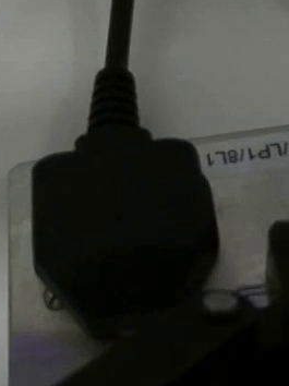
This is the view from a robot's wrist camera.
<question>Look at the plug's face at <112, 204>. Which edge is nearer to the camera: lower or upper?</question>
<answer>Lower.</answer>
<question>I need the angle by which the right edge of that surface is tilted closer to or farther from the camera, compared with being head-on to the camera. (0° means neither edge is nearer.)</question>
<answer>Closer by 9°.</answer>
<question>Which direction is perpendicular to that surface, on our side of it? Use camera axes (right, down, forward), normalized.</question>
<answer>[-0.10, -0.51, -0.86]</answer>
